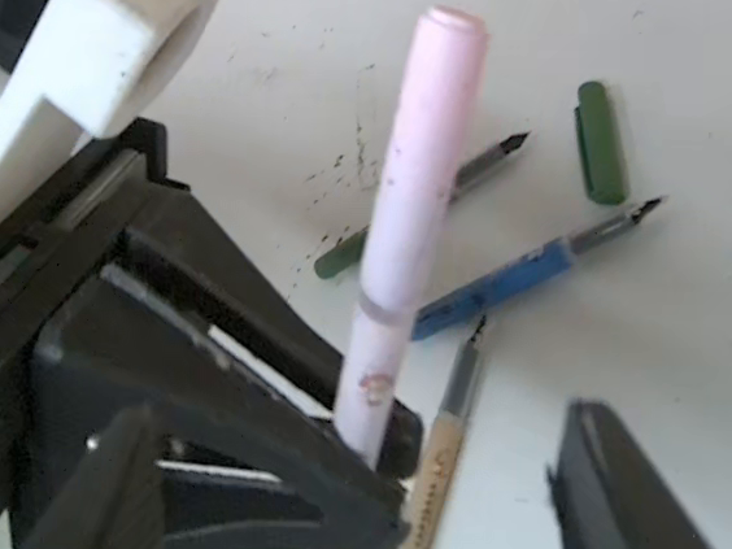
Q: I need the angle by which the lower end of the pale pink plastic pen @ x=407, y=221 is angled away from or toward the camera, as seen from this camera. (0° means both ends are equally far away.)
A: 39° away
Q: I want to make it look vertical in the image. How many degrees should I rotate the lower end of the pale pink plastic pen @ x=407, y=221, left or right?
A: turn it 13° right
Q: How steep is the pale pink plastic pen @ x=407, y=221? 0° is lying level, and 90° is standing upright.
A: 44°
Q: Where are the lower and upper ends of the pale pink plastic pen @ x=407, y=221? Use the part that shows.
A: x=353, y=457 and x=456, y=10
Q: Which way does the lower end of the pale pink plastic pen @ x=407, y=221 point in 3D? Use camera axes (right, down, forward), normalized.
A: x=-0.18, y=0.74, z=0.65
